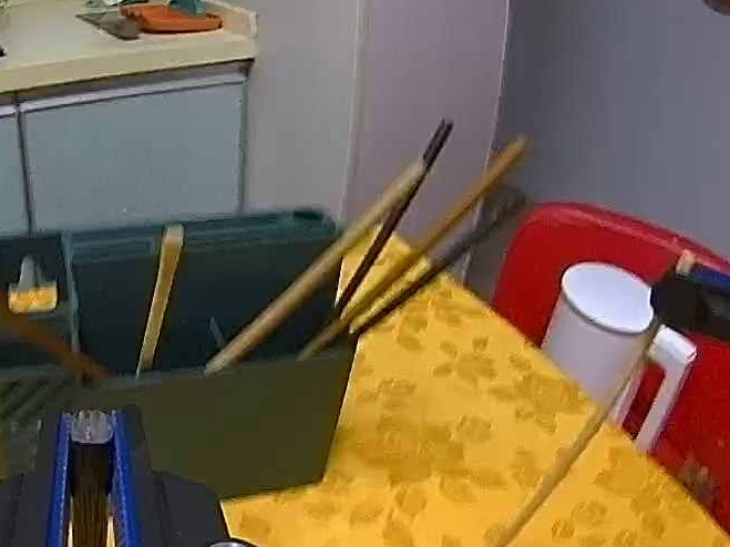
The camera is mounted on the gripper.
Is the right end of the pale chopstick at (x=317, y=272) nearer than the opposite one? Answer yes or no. yes
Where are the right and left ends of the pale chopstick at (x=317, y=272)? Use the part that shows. (x=421, y=166) and (x=209, y=375)
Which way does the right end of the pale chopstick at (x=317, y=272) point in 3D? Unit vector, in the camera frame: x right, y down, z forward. (0.70, -0.66, -0.28)
